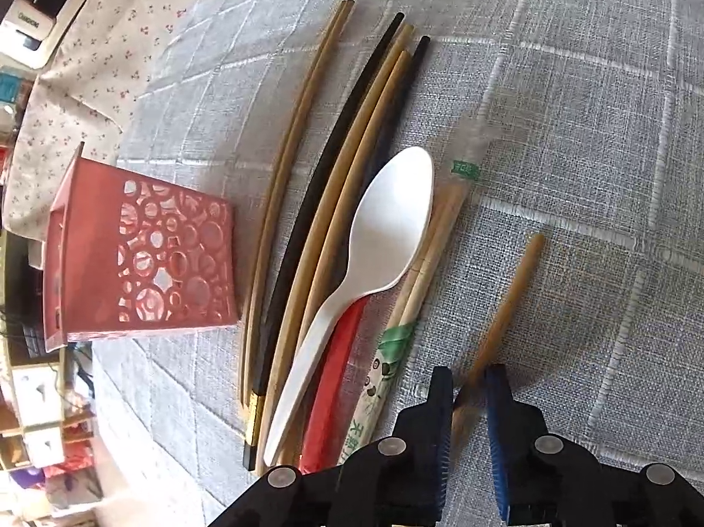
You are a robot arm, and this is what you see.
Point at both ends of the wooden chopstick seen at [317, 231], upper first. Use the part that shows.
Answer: [411, 25] and [265, 452]
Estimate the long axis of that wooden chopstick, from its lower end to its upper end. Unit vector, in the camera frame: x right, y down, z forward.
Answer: x=0.32, y=-0.94, z=-0.12
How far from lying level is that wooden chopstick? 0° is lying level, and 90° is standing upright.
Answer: 0°
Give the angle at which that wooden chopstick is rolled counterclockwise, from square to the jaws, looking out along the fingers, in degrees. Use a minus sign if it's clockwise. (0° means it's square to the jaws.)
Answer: -21
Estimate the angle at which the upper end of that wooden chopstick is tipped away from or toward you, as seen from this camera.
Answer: 6° toward me
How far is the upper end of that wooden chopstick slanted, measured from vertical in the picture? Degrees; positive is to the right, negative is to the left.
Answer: 19
